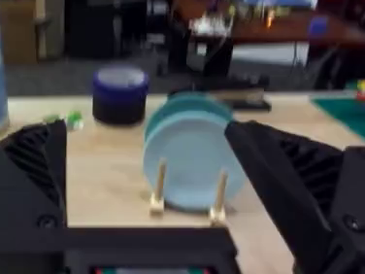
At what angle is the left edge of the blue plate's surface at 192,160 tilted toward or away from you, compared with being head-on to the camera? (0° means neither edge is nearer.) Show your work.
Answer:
Normal (right, down, forward): (0.11, 0.35, -0.93)
Result: toward by 8°
